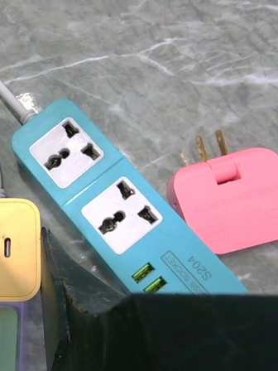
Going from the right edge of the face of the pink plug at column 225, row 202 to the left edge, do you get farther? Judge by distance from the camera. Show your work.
Normal (right, down, forward): [0.19, -0.22, -0.96]
Result: No
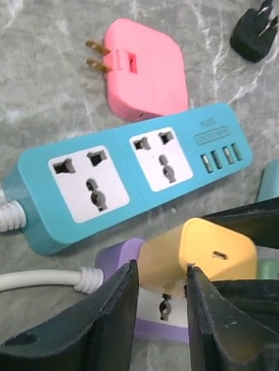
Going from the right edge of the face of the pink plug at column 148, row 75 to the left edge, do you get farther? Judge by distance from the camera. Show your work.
Normal (right, down, forward): [0.48, -0.30, -0.82]
Result: No
